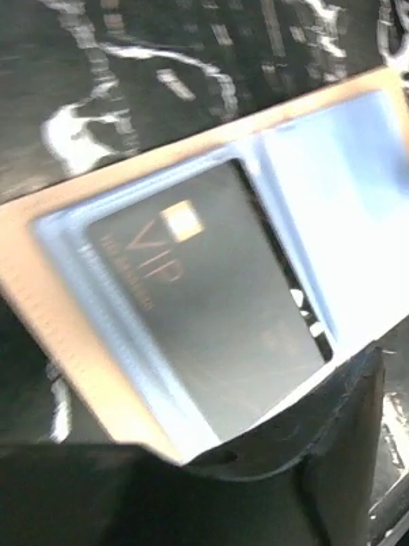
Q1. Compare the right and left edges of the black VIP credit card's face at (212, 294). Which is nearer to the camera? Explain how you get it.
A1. Normal (right, down, forward): [0.34, 0.09, -0.94]
Result: the left edge

